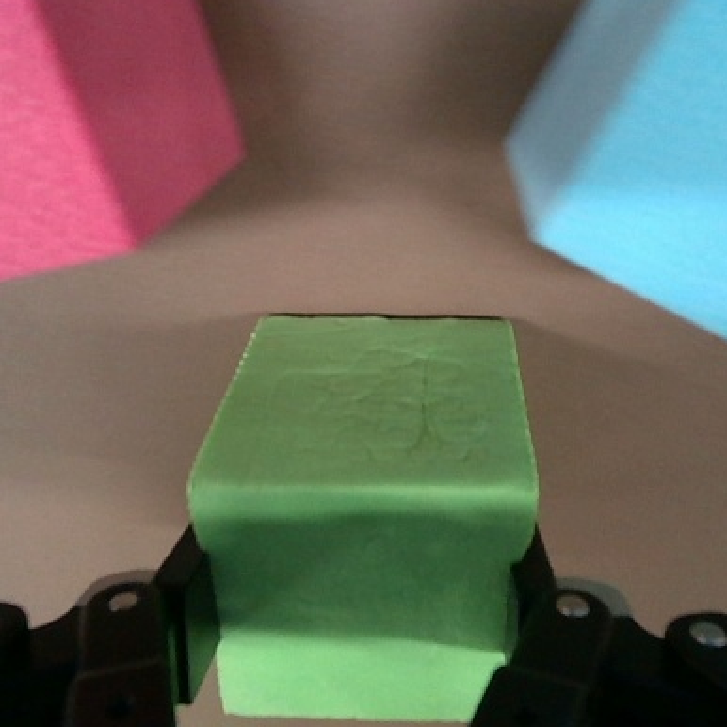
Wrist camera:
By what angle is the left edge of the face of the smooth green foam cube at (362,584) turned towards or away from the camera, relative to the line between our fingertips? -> 1 degree away
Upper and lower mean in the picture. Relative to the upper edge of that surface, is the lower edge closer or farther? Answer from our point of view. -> farther
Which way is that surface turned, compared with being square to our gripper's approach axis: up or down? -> down
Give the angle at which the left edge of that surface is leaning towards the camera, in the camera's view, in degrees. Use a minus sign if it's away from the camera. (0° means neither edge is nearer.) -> -6
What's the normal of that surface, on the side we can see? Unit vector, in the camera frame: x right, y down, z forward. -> (-0.08, 0.49, -0.87)
